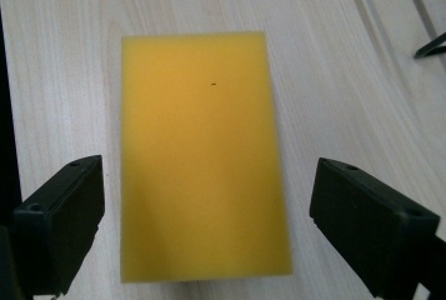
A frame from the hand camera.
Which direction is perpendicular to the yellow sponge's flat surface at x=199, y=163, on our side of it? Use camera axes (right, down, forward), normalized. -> (0.13, -0.20, -0.97)
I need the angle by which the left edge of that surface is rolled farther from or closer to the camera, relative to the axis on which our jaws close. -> 1 degree farther.
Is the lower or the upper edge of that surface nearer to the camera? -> Lower.
